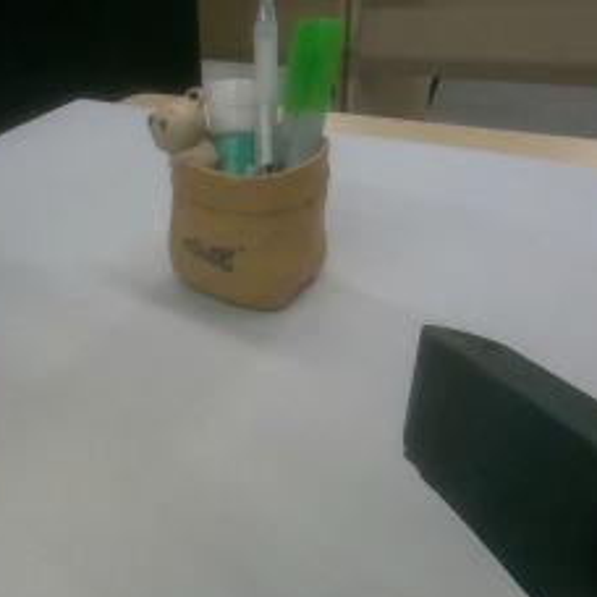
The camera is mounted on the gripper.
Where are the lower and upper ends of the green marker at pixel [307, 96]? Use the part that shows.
[295, 167] and [321, 18]

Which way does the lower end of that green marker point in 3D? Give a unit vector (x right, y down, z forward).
[-0.17, 0.95, 0.27]

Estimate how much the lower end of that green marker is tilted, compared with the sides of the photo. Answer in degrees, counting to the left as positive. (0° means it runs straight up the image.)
10

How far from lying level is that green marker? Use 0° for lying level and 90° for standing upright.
68 degrees

